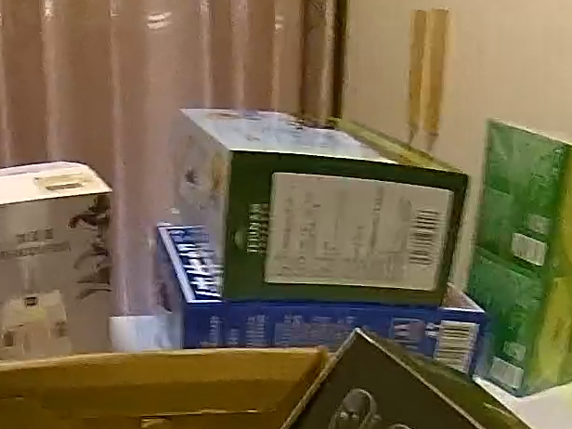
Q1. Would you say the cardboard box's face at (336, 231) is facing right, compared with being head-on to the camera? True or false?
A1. true

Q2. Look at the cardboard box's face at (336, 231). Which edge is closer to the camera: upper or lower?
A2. the upper edge

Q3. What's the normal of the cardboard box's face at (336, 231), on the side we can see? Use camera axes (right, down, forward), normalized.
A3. x=0.27, y=0.28, z=-0.92

